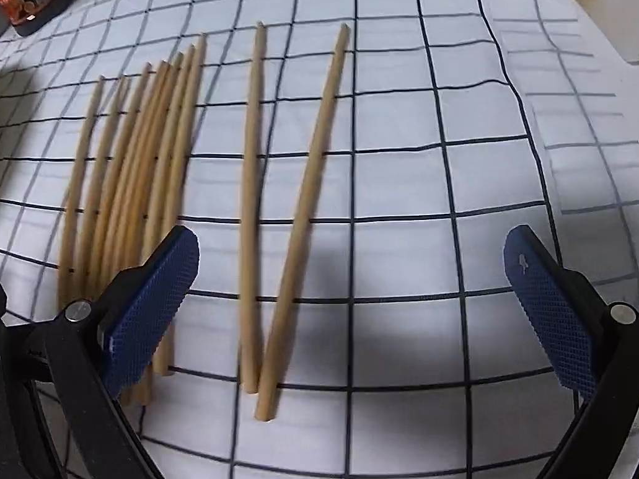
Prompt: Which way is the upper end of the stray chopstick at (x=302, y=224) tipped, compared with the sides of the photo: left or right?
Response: Right.

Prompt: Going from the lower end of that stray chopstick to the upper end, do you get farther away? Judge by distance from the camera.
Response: Yes.

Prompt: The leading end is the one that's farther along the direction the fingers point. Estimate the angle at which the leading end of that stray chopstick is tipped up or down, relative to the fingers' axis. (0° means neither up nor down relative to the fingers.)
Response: 39 degrees up.

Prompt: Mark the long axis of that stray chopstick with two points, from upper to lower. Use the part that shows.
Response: (x=346, y=25) and (x=264, y=421)

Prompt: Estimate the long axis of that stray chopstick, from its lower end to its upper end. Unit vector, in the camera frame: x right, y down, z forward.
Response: x=0.17, y=-0.93, z=0.32

